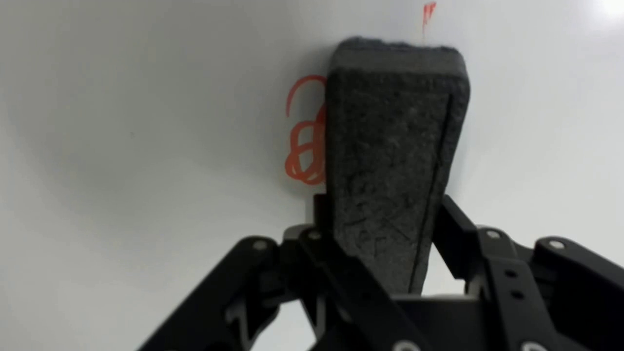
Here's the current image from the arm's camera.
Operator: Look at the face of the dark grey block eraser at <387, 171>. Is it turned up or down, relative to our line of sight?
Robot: down
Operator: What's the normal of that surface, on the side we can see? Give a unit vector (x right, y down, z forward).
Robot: [-0.11, 0.43, -0.89]
